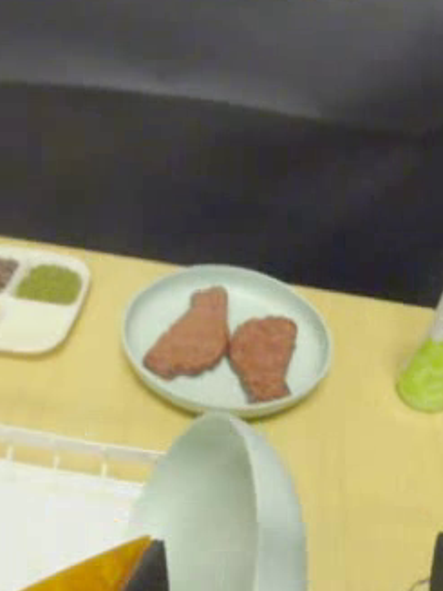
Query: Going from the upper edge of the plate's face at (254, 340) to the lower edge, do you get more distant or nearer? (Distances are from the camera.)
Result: Nearer
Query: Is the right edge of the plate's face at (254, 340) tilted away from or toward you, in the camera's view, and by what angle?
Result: 6° away
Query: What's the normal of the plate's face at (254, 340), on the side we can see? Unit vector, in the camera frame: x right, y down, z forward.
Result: x=0.04, y=-0.77, z=-0.64
